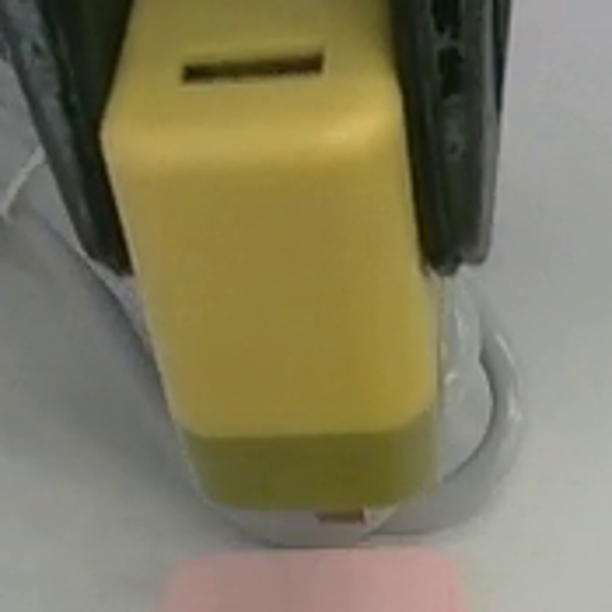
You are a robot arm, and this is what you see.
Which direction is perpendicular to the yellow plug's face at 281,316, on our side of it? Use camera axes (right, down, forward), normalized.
[-0.07, 0.64, -0.77]
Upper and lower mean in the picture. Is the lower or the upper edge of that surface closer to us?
The upper edge.
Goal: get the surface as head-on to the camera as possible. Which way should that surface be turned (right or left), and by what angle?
Turn it right by 6°.
